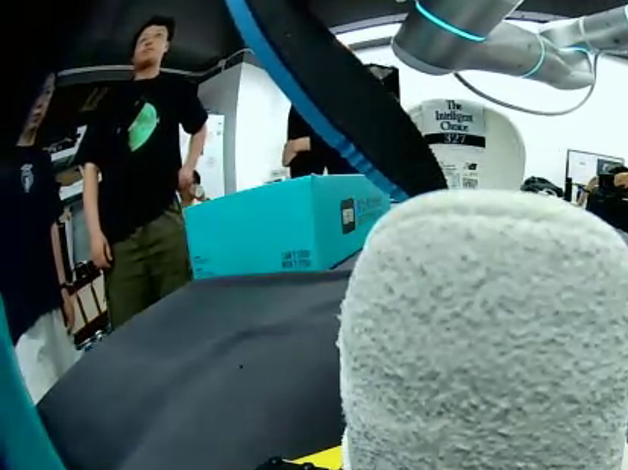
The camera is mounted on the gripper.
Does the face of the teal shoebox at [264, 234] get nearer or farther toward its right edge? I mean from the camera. Nearer
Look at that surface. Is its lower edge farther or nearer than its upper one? Farther
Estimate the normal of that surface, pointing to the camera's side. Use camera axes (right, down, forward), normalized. [-0.50, 0.18, -0.85]
